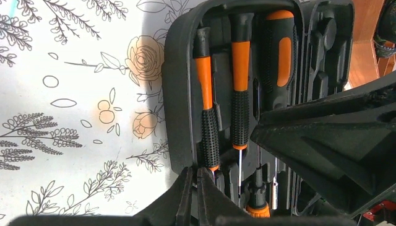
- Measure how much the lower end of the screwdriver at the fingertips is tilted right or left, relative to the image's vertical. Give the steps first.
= Ends: lower column 213, row 177; upper column 201, row 27
Result: Right by 5 deg
